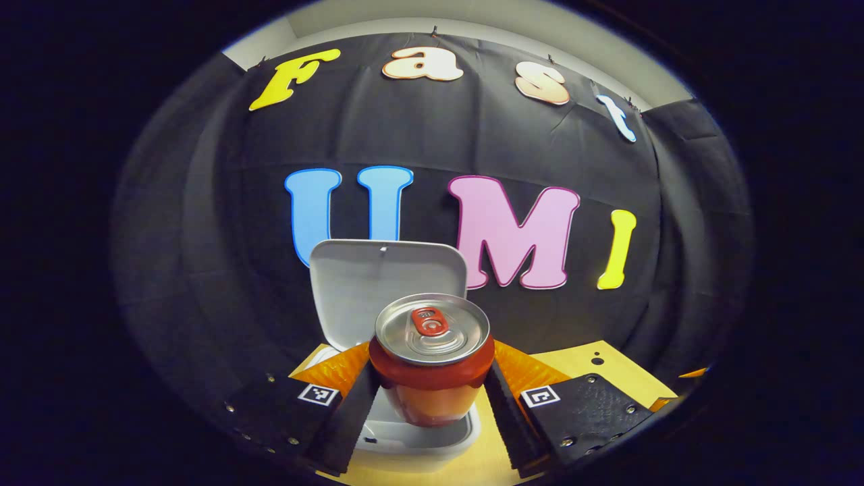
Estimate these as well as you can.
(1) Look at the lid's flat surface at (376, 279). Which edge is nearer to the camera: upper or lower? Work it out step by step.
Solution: Normal (right, down, forward): x=0.11, y=0.23, z=-0.97
Result: upper
